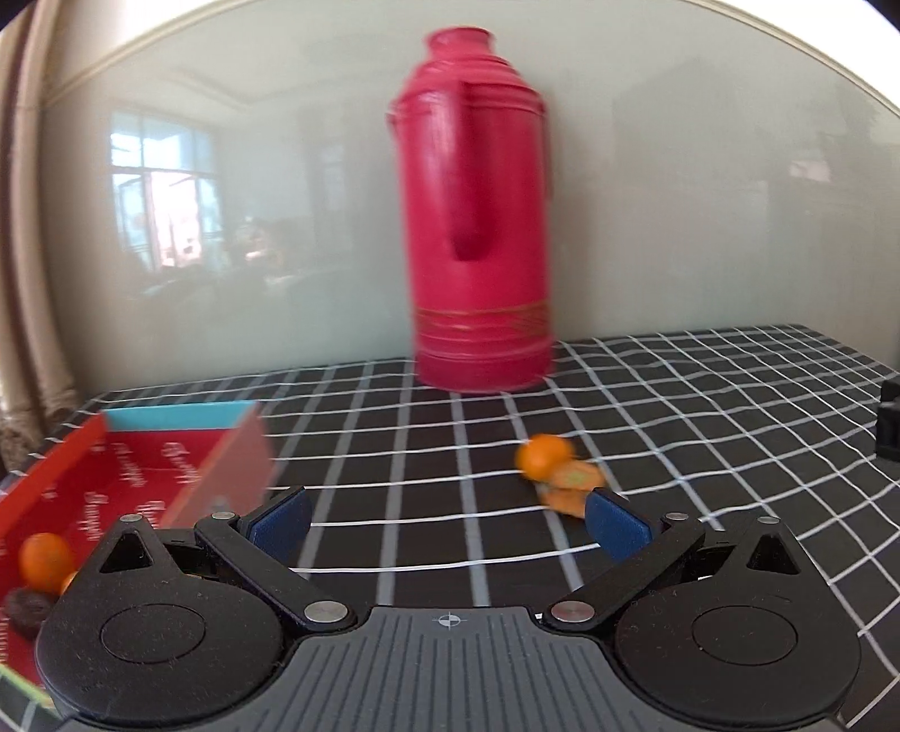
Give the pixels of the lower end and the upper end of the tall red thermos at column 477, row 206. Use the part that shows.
column 489, row 392 and column 460, row 26
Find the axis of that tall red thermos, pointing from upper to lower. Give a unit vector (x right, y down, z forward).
(0.09, 0.91, 0.40)
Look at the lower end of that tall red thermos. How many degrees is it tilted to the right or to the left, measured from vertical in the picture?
5 degrees to the right
